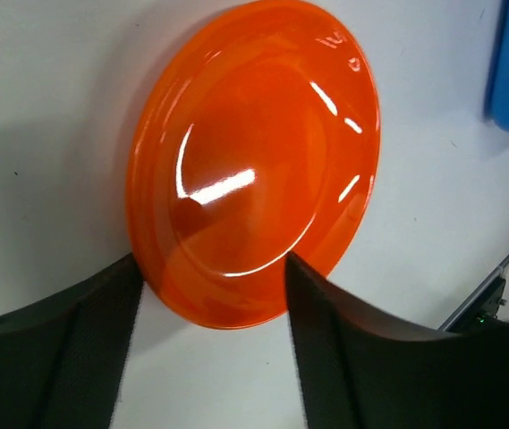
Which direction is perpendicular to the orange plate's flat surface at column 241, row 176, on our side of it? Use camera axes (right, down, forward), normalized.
x=0.62, y=0.30, z=-0.72
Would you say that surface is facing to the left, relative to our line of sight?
no
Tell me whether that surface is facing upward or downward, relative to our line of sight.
downward
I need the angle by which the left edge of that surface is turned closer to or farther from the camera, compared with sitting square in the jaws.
35° closer to the camera
